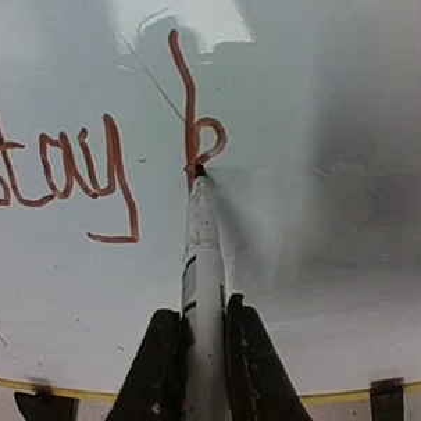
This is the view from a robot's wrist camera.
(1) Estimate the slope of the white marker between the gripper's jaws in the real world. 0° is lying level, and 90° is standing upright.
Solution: 34 deg
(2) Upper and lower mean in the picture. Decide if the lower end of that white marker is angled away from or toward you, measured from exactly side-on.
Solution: Toward
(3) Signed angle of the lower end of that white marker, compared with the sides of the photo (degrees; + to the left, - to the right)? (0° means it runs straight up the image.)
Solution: -2
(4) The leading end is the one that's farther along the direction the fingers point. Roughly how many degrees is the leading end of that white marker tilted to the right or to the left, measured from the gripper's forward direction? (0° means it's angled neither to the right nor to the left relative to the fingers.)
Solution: Left by 1 deg
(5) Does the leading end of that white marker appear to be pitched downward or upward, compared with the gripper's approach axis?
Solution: Down
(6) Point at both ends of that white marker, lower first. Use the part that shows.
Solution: (207, 420) and (199, 165)
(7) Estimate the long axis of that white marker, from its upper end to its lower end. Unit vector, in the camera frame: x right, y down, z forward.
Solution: x=0.03, y=0.47, z=-0.88
